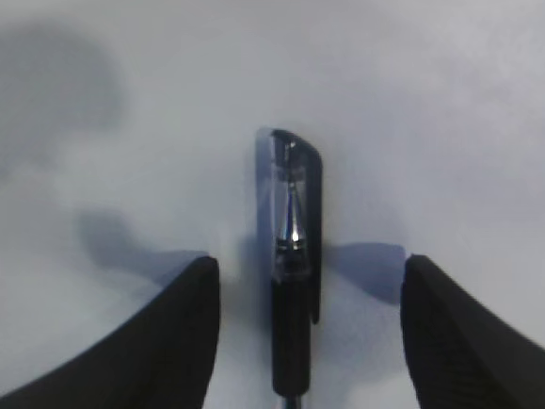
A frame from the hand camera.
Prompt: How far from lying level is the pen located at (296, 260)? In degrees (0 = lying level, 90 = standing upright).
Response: 0 degrees

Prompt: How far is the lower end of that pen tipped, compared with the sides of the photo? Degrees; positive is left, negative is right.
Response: 2

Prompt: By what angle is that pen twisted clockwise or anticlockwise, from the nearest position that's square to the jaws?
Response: 2 degrees clockwise

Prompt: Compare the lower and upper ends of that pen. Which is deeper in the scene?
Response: lower

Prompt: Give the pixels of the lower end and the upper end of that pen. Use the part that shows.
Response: (290, 408) and (301, 130)

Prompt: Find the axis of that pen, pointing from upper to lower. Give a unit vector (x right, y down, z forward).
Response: x=-0.03, y=0.96, z=0.26

